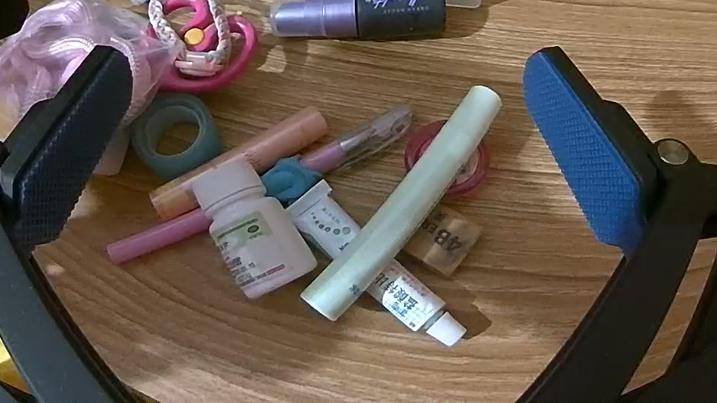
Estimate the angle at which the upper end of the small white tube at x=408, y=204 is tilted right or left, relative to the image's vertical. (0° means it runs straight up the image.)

right by 39°

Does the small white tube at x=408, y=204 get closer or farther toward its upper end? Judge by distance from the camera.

farther

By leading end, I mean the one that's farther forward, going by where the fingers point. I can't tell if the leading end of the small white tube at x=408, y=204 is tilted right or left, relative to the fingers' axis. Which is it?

right

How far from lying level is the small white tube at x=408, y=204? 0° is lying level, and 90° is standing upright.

2°

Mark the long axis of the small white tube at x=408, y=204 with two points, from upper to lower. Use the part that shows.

x=490, y=89 and x=315, y=309

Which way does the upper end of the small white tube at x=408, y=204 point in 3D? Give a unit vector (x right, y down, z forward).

(0.62, -0.76, 0.19)

